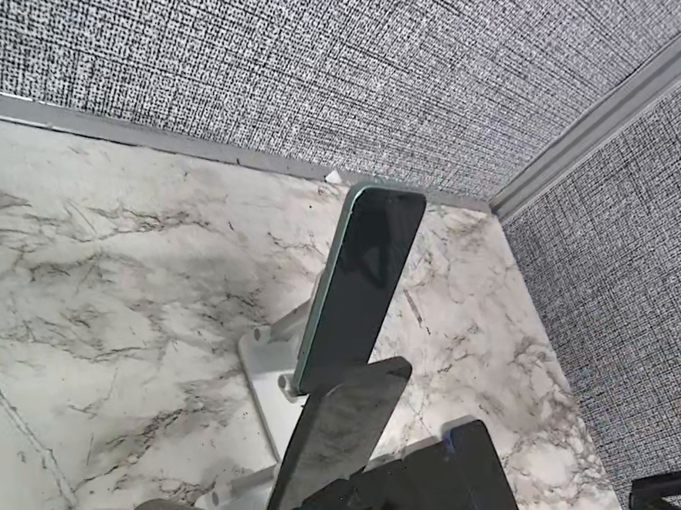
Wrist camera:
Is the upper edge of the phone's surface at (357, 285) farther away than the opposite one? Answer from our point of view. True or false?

false

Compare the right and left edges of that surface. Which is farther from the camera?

the right edge

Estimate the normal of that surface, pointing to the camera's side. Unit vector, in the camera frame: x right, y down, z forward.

[0.61, 0.43, -0.66]

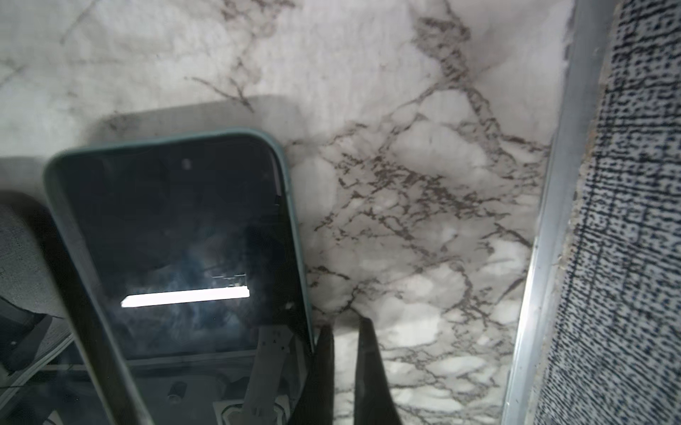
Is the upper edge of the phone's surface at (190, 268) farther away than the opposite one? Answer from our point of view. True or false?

false

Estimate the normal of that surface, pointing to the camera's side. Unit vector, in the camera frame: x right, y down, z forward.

[0.10, 0.31, -0.95]

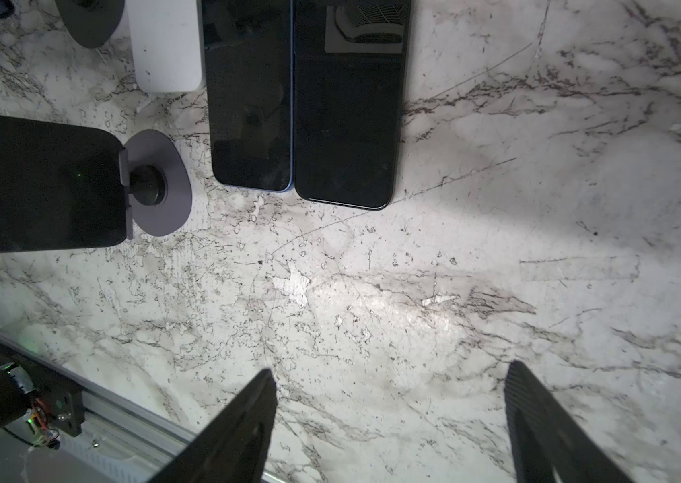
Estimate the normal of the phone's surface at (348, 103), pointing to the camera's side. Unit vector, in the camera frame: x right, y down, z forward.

[-0.42, 0.23, -0.88]

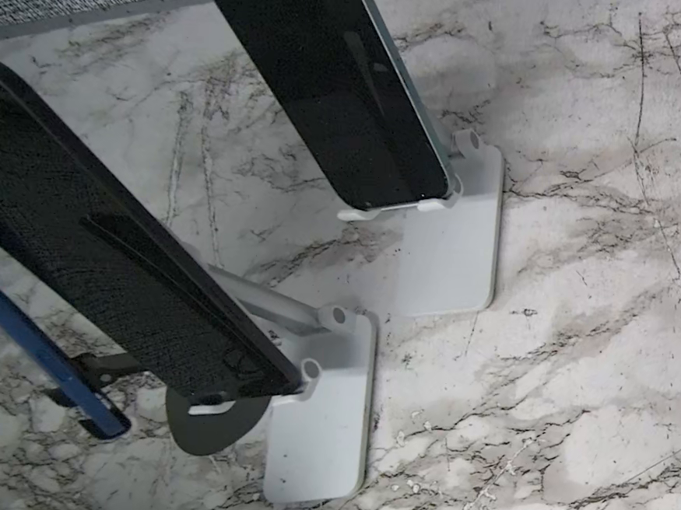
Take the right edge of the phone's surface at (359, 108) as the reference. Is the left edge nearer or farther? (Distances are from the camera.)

farther

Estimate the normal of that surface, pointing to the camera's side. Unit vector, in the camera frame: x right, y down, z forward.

[-0.51, 0.50, -0.70]

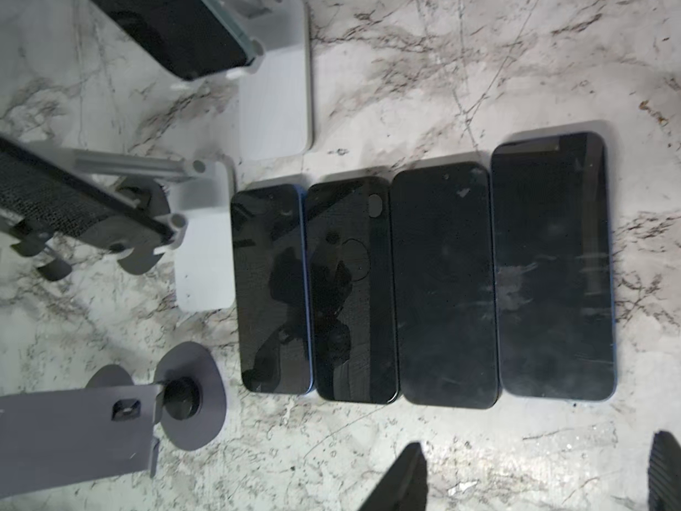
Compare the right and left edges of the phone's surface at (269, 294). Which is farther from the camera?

the left edge

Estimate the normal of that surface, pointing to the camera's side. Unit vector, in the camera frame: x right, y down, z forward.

[-0.66, 0.01, -0.75]

